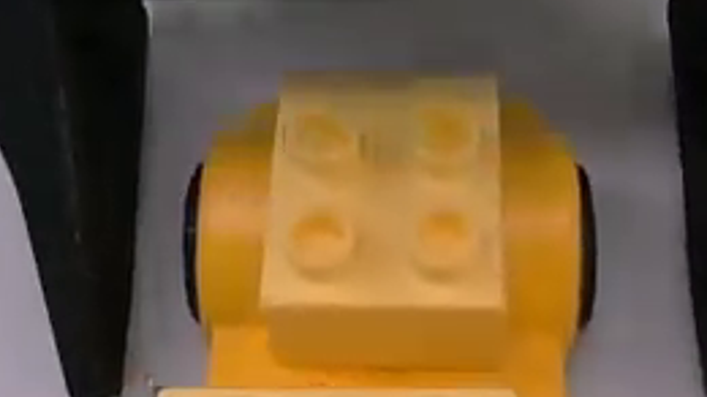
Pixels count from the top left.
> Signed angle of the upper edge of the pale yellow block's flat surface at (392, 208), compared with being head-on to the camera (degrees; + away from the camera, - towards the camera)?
33
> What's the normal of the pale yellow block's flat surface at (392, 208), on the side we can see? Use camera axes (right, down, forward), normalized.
x=-0.01, y=-0.55, z=-0.83
